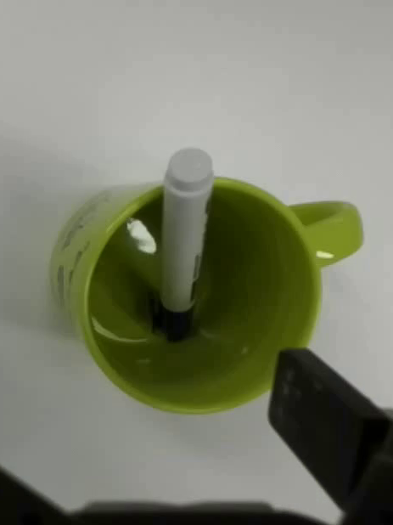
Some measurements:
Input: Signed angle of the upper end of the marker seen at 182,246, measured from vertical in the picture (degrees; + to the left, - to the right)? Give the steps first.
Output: Ends: upper 191,148; lower 174,341
Result: -5
